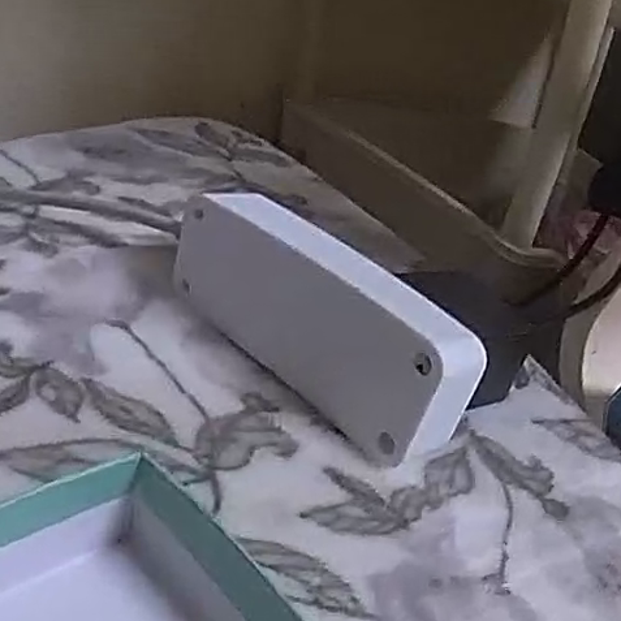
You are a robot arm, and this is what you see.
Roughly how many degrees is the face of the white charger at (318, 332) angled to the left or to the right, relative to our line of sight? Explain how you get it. Normal (right, down, forward): (-0.64, 0.12, -0.76)
Result: 40° left.
